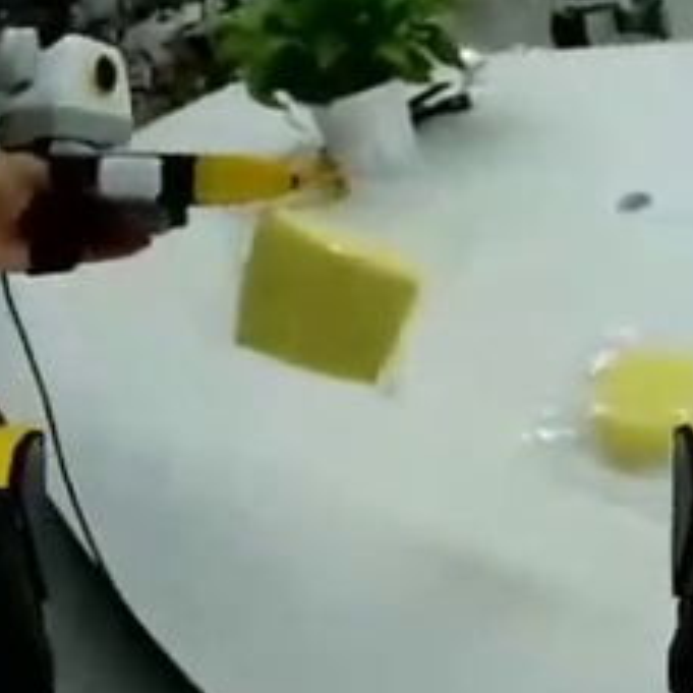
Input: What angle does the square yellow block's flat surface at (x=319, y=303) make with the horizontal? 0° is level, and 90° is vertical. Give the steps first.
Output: Normal (right, down, forward): x=-0.20, y=0.24, z=-0.95
Up: x=-0.32, y=-0.77, z=-0.55
Result: 66 deg
